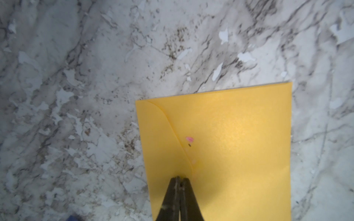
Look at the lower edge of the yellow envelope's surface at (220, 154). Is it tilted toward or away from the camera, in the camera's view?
Away.
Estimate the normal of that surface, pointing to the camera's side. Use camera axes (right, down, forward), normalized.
x=-0.05, y=0.13, z=-0.99
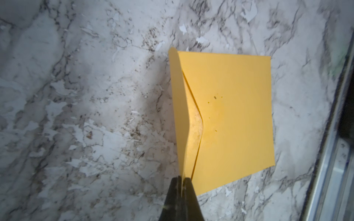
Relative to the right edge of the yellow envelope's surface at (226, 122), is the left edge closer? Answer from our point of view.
Yes.
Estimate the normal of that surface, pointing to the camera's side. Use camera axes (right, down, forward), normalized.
x=0.29, y=0.00, z=-0.96
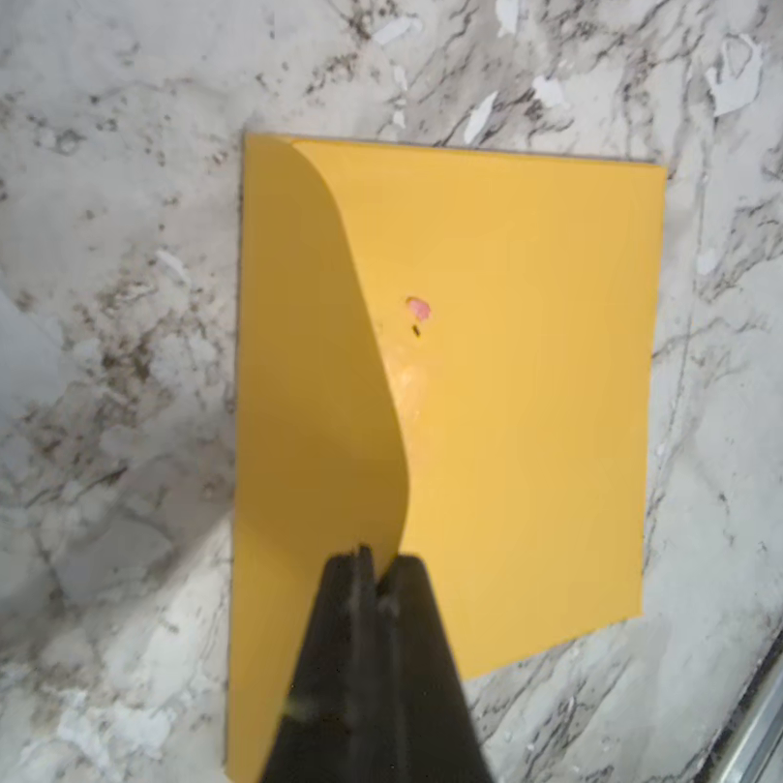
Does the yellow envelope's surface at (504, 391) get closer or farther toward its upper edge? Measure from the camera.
Closer.
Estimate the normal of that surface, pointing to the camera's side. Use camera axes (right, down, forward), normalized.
x=0.53, y=0.28, z=-0.80
